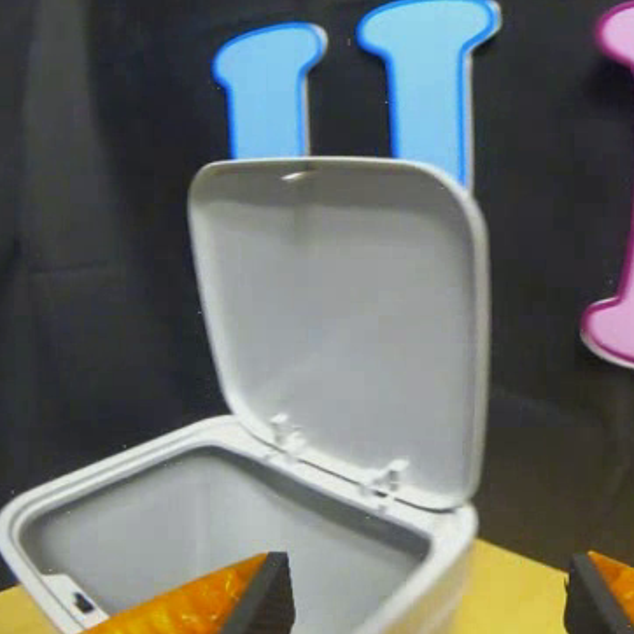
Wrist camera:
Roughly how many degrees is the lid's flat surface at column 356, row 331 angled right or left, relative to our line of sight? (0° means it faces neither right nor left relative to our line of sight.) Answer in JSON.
{"direction": "left", "degrees": 40}

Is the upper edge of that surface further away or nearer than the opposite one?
nearer

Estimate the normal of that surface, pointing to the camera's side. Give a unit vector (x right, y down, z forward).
x=-0.67, y=0.27, z=-0.69

